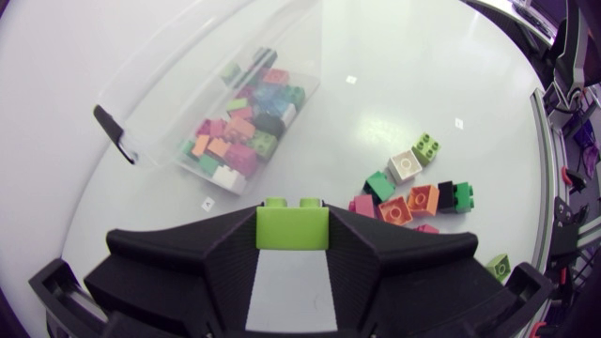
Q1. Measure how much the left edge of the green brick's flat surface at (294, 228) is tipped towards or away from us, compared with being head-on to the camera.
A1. 1° away from us

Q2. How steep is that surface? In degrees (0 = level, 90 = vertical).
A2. 19°

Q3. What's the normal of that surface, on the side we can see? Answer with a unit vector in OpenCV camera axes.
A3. [0.01, -0.12, -0.99]

